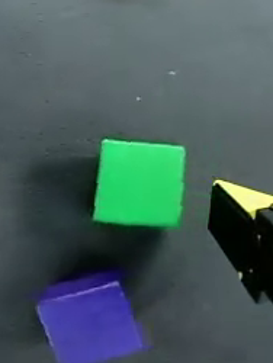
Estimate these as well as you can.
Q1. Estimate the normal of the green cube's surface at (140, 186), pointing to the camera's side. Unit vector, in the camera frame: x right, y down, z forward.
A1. (0.09, -0.10, -0.99)

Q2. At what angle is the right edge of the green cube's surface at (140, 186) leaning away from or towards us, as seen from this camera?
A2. Away from us by 6 deg.

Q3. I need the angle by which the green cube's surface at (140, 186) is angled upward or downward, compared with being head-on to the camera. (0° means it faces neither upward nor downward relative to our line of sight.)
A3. Upward by 5 deg.

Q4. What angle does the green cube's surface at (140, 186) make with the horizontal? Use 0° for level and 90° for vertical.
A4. 1 deg.

